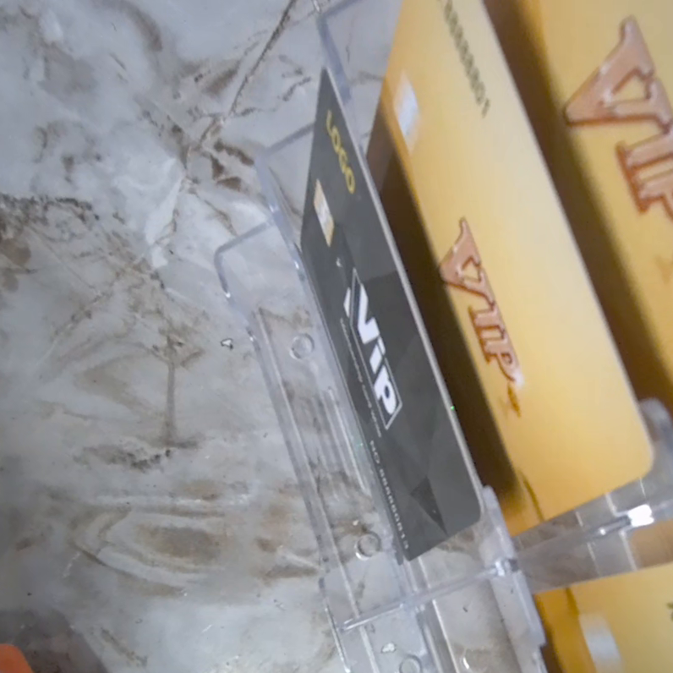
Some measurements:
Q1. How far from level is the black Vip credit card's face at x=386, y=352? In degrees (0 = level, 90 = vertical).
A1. 61 degrees

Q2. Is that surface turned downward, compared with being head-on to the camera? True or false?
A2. true

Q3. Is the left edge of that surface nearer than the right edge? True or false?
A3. false

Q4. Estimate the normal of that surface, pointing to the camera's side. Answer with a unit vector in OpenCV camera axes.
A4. [-0.95, 0.19, -0.26]

